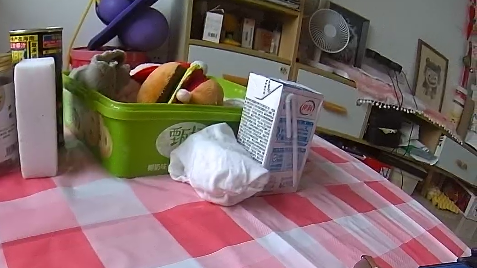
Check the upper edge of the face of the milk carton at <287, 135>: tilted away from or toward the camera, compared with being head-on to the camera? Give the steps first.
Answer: Normal (right, down, forward): x=0.64, y=0.34, z=-0.69
Result: toward the camera
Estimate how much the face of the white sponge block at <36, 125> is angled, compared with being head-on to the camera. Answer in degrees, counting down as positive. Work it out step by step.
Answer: Normal (right, down, forward): x=0.45, y=0.33, z=-0.83
Result: 17
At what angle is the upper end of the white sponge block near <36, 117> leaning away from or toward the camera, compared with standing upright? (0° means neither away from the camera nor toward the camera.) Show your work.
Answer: Ends: upper <33, 58>; lower <40, 177>
Axis, lower to upper (right, down, forward): x=0.21, y=-0.94, z=-0.27
Up: x=0.22, y=-0.94, z=-0.27
Result: 1 degree away from the camera
